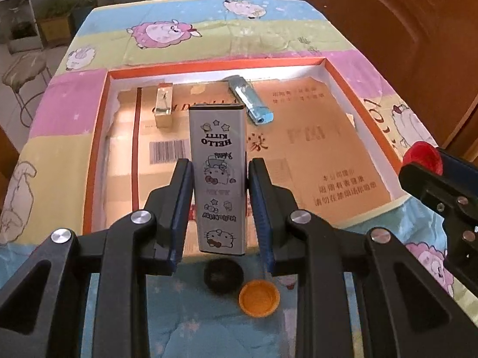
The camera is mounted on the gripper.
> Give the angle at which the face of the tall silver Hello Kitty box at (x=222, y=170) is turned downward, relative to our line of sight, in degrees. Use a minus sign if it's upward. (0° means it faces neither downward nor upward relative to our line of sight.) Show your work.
Normal (right, down, forward): x=-0.12, y=0.36, z=-0.93
Result: 20
